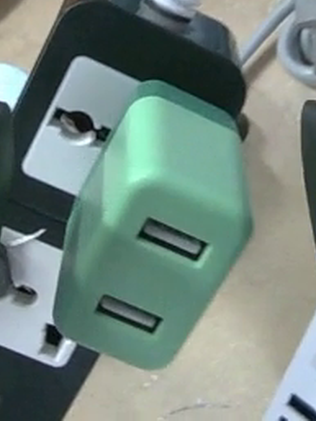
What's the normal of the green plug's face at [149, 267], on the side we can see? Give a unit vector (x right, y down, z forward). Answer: x=-0.02, y=0.51, z=-0.86
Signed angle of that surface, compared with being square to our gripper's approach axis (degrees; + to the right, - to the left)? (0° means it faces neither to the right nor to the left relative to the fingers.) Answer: -1
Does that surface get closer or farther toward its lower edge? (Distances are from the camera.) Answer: Farther
